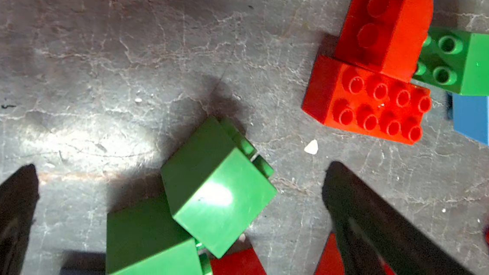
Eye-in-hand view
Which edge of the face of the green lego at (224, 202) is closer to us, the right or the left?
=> Left
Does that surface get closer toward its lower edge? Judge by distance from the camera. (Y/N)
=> N
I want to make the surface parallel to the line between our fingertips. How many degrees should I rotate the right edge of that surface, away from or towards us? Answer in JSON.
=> {"turn": "towards", "degrees": 13}
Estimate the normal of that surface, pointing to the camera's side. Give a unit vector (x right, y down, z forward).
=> (0.41, 0.46, -0.79)
